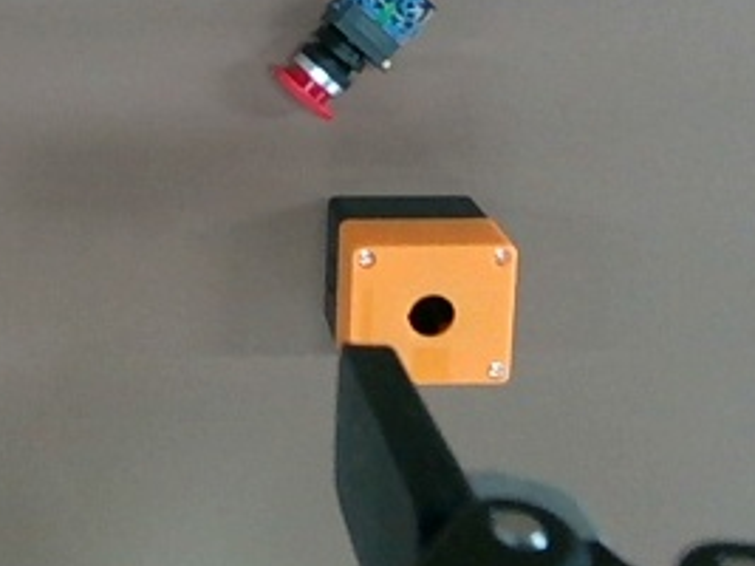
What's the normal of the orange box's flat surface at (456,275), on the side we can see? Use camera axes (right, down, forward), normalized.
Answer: x=0.26, y=0.45, z=-0.86
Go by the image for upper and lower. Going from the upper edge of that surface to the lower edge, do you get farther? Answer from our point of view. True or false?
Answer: true
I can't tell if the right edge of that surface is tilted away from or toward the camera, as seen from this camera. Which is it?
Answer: away from the camera
